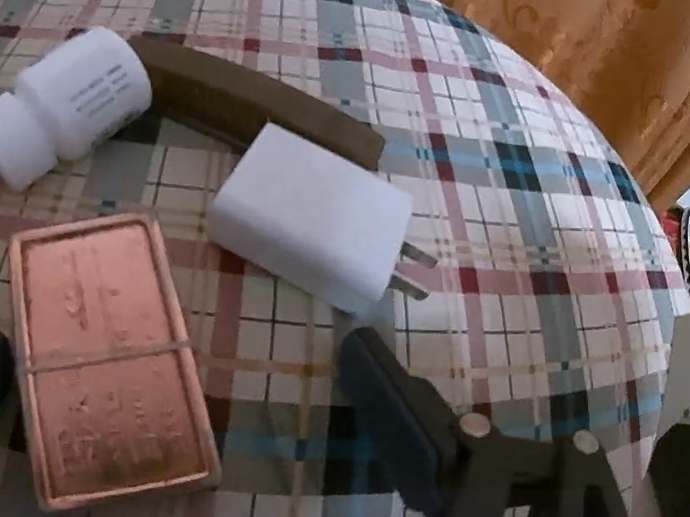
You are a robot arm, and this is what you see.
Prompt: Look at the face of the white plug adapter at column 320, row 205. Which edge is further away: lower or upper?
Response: Upper.

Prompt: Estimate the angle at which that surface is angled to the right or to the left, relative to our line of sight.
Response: Right by 18 degrees.

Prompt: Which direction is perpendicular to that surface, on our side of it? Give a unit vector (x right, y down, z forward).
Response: (0.31, -0.41, -0.86)

